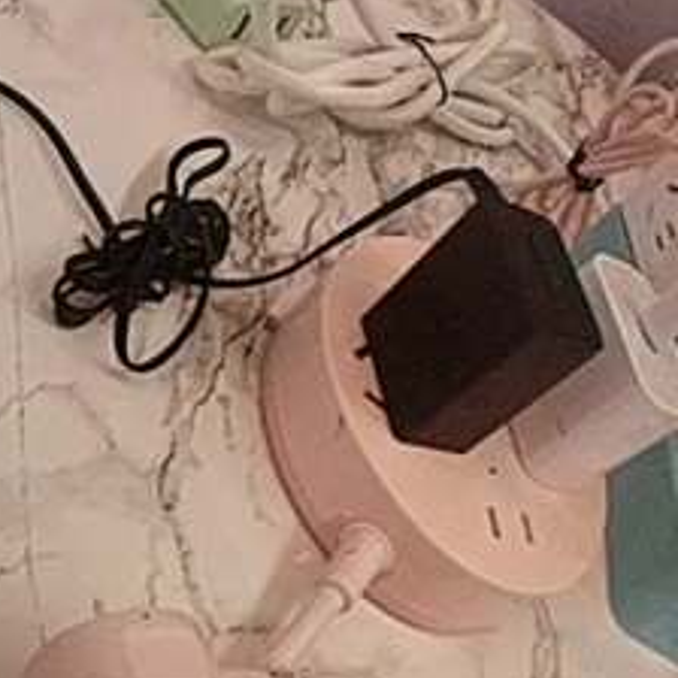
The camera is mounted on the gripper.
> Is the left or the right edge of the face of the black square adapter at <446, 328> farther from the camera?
Left
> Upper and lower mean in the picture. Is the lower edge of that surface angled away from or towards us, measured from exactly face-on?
Towards
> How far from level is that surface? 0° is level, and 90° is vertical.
80 degrees
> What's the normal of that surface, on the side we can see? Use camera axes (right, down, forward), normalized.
[-0.63, -0.14, -0.76]
